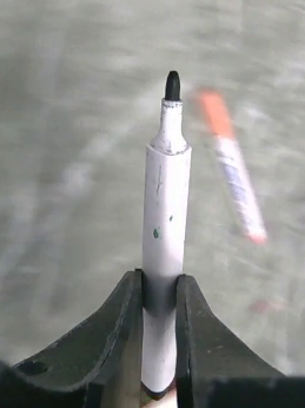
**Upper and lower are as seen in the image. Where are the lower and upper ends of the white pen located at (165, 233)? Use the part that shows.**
(155, 396) and (174, 71)

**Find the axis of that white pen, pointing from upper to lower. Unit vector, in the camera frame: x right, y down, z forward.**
[-0.04, 0.91, 0.40]

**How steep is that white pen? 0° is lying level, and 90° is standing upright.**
8 deg

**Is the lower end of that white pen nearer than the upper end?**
no

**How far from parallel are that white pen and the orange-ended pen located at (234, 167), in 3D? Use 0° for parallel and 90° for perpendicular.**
26 deg

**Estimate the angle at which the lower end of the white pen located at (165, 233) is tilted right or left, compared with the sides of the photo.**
left by 3 deg

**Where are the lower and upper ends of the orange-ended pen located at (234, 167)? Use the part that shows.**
(259, 243) and (207, 89)

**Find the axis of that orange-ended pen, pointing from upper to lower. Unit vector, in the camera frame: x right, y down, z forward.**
[0.38, 0.77, 0.51]

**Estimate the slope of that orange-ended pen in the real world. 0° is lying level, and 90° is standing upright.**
1 deg

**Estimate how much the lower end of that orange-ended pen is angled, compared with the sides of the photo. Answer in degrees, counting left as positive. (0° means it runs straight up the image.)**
-19

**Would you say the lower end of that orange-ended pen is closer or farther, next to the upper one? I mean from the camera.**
farther

